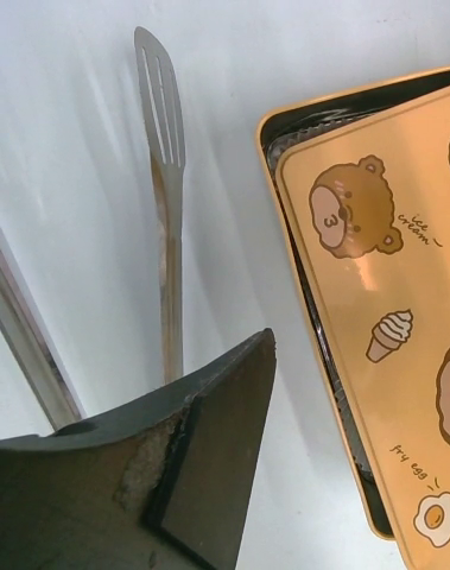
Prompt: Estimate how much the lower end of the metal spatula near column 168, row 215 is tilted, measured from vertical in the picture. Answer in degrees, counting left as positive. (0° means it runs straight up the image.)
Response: -3

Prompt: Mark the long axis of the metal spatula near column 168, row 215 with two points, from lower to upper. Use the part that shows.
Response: column 176, row 381 and column 160, row 31

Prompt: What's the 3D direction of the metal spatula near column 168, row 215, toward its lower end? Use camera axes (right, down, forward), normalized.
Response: (0.03, 0.99, 0.10)

